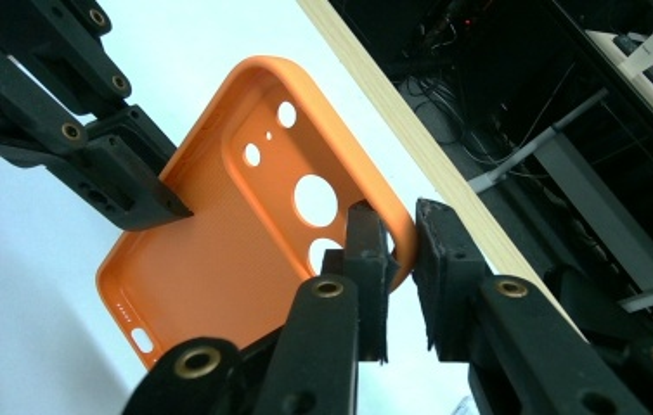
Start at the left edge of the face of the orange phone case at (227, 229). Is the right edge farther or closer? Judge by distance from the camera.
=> closer
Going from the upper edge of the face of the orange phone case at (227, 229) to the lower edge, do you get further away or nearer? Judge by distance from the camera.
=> further away
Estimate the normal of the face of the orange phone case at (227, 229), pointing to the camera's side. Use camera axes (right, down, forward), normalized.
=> [-0.44, 0.29, -0.85]
